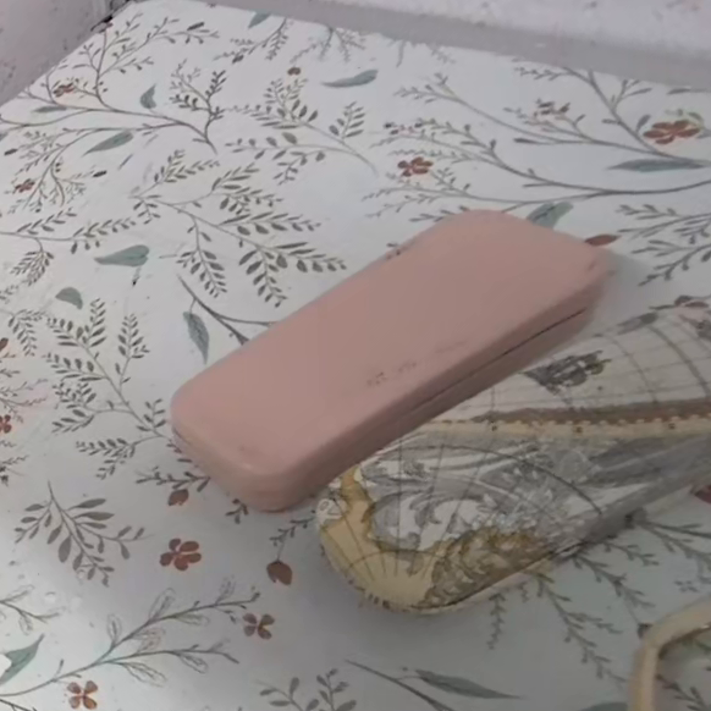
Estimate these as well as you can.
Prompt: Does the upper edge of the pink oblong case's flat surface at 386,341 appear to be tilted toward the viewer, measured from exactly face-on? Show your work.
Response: Normal (right, down, forward): [0.00, -0.71, -0.71]
Result: No.

